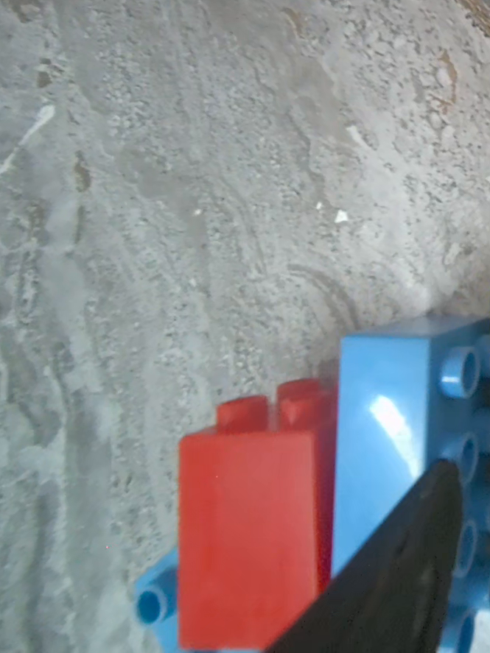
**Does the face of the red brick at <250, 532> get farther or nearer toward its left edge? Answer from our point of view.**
farther

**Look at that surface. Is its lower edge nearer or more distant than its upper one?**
more distant

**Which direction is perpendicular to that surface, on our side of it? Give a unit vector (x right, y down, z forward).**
[-0.70, 0.08, -0.71]

